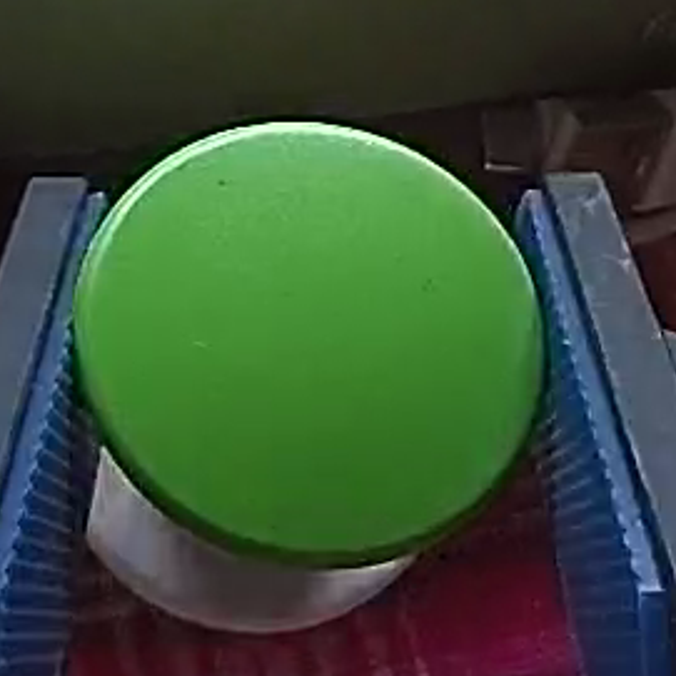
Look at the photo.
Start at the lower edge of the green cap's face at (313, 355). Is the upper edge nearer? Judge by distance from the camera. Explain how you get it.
Normal (right, down, forward): [0.11, -0.36, -0.93]
Result: no

